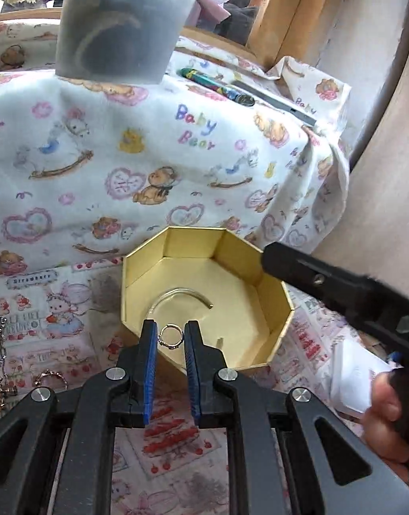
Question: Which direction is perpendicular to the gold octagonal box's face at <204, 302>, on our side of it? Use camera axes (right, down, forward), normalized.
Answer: [0.26, -0.69, -0.68]

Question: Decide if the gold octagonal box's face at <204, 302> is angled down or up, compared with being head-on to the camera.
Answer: Up

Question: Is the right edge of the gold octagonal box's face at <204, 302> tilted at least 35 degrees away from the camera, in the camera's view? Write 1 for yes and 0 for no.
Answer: 0

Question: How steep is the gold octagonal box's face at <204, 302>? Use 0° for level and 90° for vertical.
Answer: 6 degrees

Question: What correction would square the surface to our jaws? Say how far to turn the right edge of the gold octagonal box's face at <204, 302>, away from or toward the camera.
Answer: Turn it toward the camera by 8 degrees

